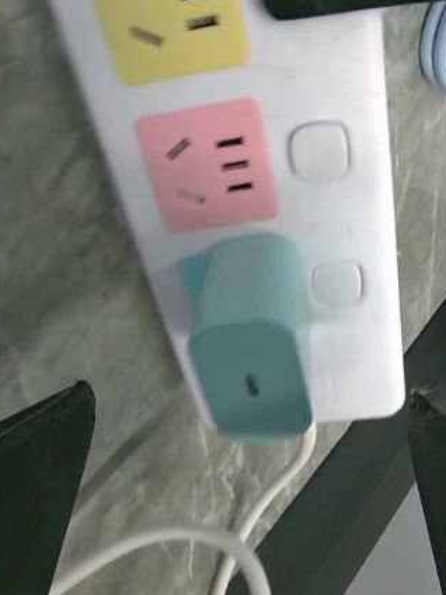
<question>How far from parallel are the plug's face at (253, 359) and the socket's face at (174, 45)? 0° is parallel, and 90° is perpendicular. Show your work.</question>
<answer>Normal (right, down, forward): x=-0.14, y=0.51, z=-0.85
Other normal: x=-0.14, y=0.54, z=-0.83
Result: 3°</answer>
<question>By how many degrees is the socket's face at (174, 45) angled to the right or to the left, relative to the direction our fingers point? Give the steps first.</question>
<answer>Normal (right, down, forward): x=-0.14, y=0.54, z=-0.83
Fingers: x=0.07, y=-0.72, z=0.69
Result: 3° left</answer>
